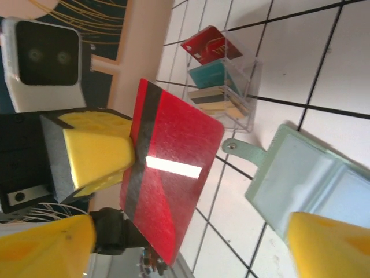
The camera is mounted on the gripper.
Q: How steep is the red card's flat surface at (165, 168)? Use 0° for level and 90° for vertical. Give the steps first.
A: Normal (right, down, forward): [-0.63, 0.14, -0.77]
Up: [-0.87, -0.14, -0.47]
Result: 28°
